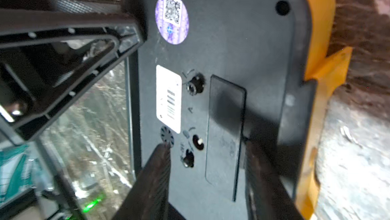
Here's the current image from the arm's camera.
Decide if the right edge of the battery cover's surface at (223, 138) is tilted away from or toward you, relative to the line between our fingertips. Toward
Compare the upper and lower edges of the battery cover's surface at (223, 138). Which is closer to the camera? Upper
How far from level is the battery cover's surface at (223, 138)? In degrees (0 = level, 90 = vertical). 1 degree
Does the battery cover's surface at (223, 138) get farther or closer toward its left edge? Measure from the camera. Farther
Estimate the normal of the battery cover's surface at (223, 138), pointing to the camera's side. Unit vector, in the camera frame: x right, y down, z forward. [-0.65, 0.41, -0.64]
